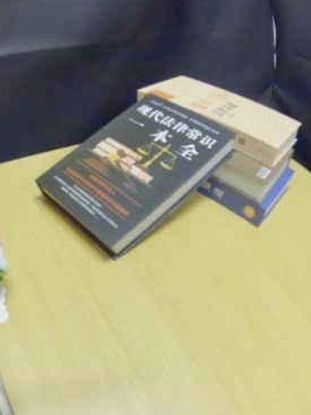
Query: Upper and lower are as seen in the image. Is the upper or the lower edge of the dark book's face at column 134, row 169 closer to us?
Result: Lower
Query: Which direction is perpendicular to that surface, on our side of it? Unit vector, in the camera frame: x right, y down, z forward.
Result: x=-0.05, y=-0.52, z=-0.85
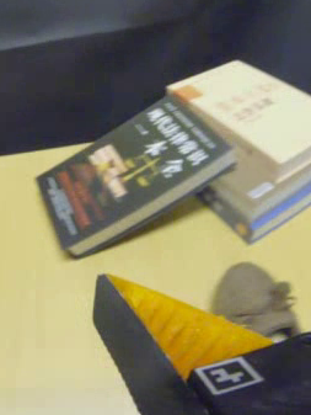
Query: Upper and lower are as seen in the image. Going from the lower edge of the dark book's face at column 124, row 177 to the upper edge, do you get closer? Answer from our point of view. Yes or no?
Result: No
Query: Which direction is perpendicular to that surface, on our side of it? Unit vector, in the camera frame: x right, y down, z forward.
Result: x=-0.31, y=-0.45, z=-0.84
